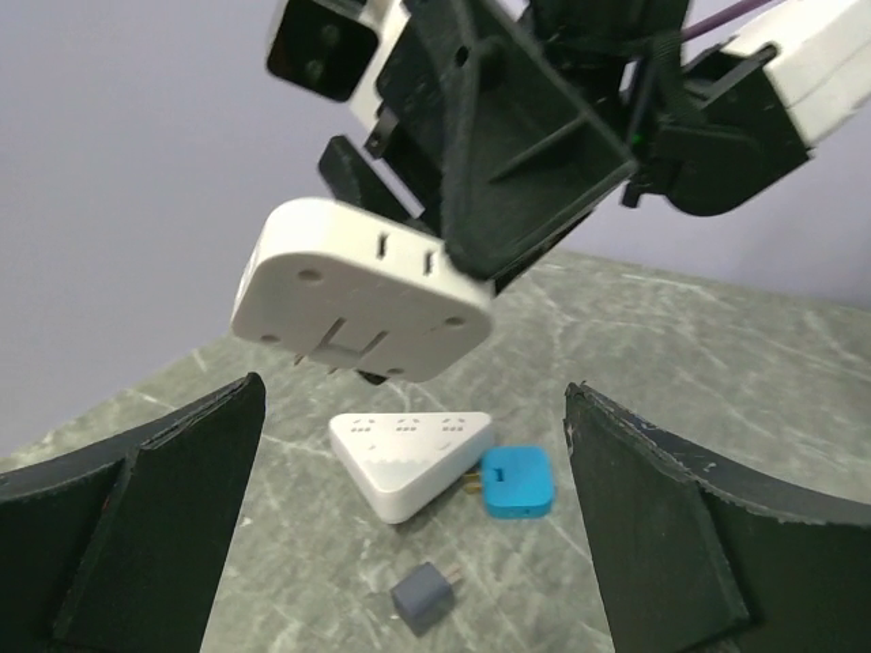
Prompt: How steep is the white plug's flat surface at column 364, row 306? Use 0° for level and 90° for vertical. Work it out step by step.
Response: Normal (right, down, forward): (-0.02, 0.86, -0.52)
Up: (-0.09, -0.84, -0.54)
Result: 64 degrees

